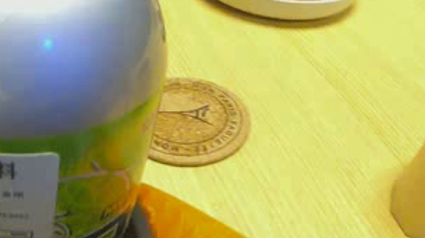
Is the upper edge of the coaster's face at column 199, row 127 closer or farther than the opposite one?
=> Farther.
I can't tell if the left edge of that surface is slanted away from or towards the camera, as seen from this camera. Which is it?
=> Towards.
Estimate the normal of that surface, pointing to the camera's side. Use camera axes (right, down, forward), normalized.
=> [0.18, -0.69, -0.70]
